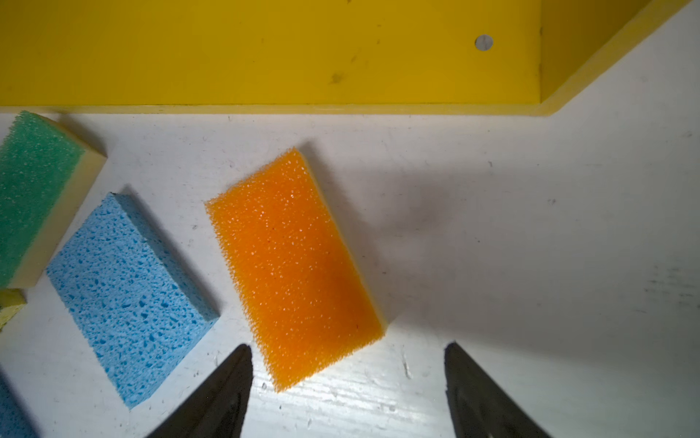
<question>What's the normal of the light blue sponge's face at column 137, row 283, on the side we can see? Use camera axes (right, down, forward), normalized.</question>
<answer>(-0.17, -0.10, -0.98)</answer>
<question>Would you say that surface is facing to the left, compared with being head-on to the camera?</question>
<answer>yes</answer>
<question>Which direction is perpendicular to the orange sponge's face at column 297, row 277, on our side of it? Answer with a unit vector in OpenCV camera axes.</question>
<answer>(-0.16, -0.11, -0.98)</answer>
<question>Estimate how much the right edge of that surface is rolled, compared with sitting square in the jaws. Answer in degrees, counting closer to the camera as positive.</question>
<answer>10</answer>
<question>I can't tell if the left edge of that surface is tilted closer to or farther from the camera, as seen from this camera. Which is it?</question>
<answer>farther from the camera</answer>
